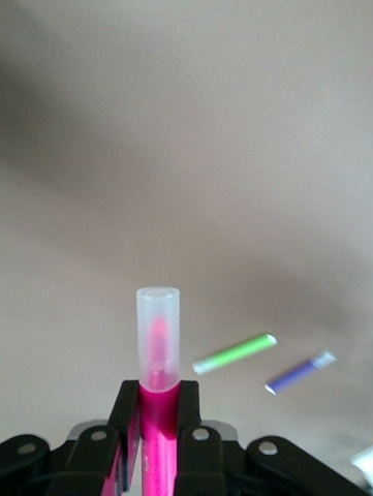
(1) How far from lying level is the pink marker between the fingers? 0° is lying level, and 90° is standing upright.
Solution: 39 deg
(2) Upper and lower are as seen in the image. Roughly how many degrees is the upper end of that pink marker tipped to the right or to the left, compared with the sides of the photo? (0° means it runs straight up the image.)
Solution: 0 deg
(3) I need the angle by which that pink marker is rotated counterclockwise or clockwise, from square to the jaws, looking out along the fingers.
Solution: clockwise by 1 deg
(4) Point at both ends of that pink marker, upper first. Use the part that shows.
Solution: (157, 287) and (158, 495)
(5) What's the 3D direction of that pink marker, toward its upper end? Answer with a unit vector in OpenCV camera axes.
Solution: [0.00, -1.00, -0.06]
